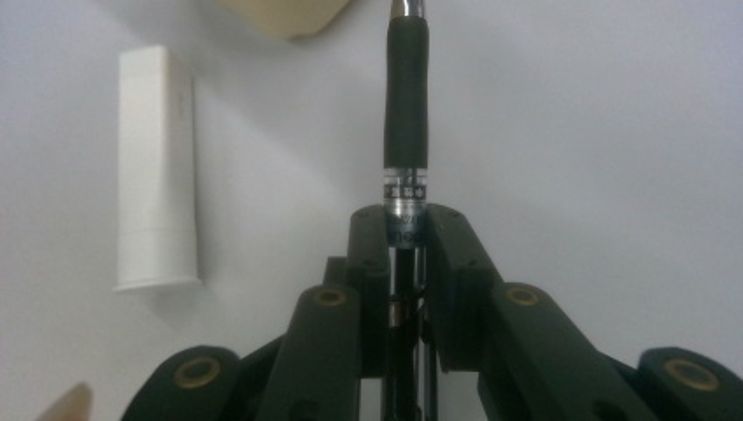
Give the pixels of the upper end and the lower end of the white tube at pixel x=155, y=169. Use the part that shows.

x=155, y=45 and x=156, y=287

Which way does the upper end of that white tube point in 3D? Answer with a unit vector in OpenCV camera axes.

[-0.15, -0.96, 0.25]

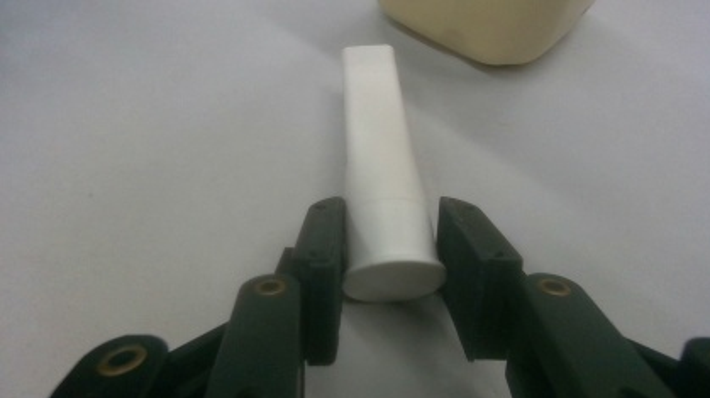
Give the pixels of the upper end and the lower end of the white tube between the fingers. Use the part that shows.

x=364, y=45 and x=399, y=300

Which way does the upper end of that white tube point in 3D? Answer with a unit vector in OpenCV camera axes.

[-0.07, -0.82, 0.56]

